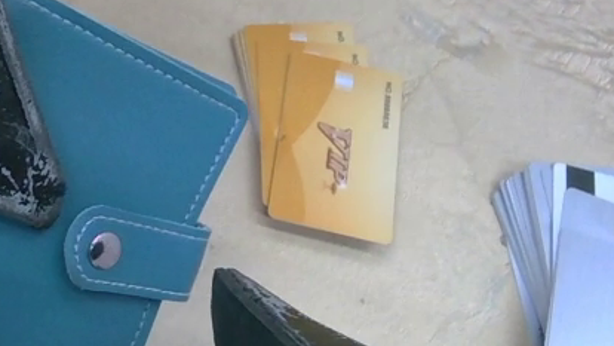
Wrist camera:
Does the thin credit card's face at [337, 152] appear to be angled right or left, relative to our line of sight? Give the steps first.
Normal (right, down, forward): x=0.32, y=-0.37, z=-0.87
Result: right

